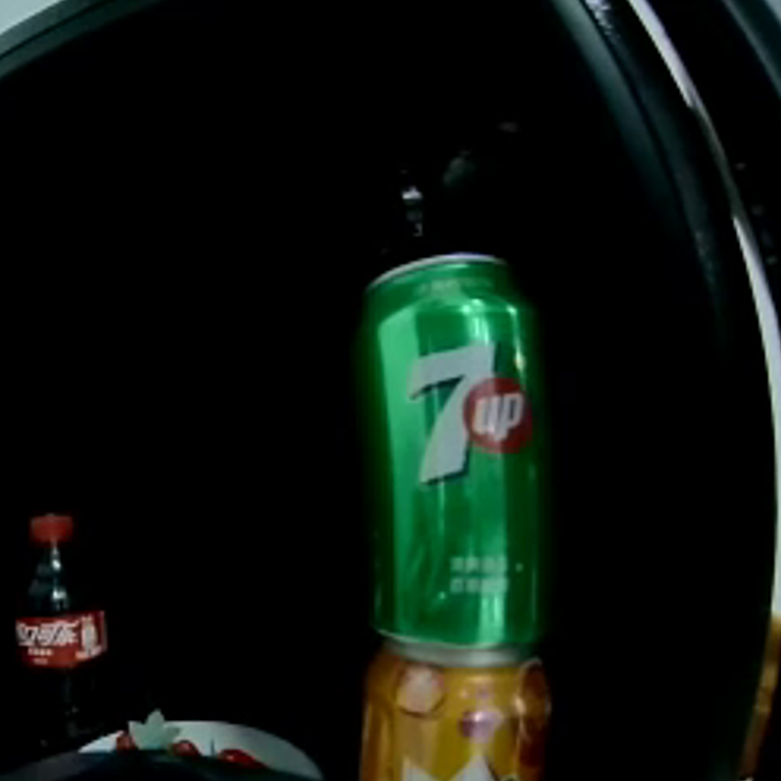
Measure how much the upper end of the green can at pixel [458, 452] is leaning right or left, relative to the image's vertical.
left by 3°

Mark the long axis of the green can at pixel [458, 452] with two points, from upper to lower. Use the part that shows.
[436, 255] and [456, 647]

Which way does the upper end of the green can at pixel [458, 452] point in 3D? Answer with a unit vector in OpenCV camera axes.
[-0.08, -0.98, 0.19]

